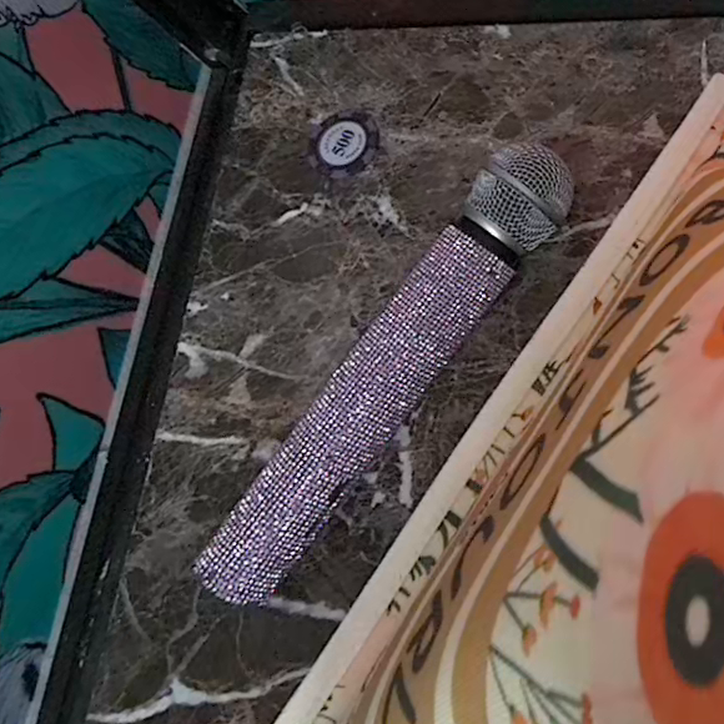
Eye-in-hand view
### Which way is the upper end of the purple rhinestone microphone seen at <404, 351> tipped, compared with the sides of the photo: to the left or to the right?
Right.

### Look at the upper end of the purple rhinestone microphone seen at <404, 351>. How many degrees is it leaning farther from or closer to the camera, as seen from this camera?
Closer by 7 degrees.

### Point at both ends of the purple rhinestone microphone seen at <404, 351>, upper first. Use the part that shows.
<554, 153> and <218, 595>

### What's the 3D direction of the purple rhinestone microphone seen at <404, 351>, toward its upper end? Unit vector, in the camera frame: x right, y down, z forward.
x=0.58, y=-0.80, z=-0.14

